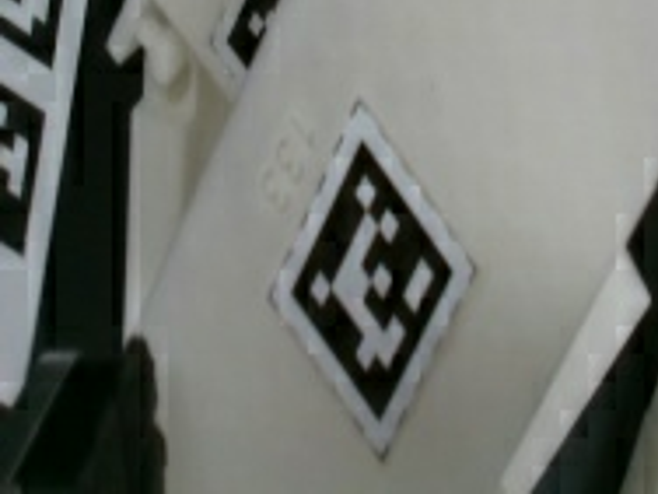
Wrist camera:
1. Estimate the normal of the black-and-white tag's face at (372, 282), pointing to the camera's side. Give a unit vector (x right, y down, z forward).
x=-0.19, y=0.28, z=-0.94
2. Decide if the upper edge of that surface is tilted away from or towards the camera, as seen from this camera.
Towards.
